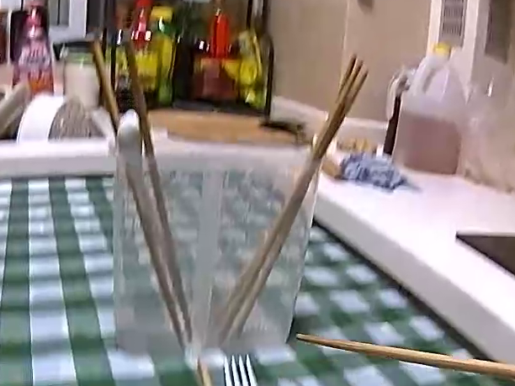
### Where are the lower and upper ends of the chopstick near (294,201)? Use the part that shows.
(219,342) and (363,60)

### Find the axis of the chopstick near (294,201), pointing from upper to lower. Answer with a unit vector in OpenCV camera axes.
x=-0.44, y=0.88, z=0.18

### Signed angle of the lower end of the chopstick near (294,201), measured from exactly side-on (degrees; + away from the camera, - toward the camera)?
11

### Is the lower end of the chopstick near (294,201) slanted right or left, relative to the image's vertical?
left

